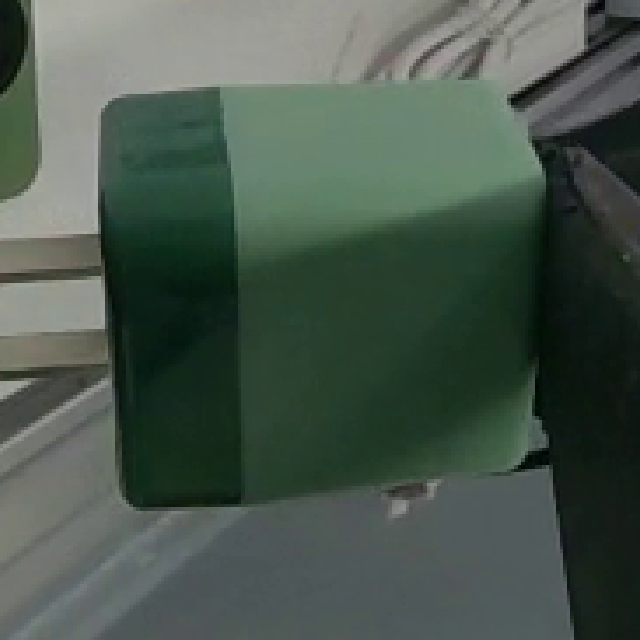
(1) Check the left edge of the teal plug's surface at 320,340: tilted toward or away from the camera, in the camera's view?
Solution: Toward the camera.
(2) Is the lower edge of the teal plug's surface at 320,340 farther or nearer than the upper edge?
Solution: Farther.
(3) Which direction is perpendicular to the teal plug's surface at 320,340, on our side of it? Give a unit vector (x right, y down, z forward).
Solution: (0.15, 0.50, -0.85)
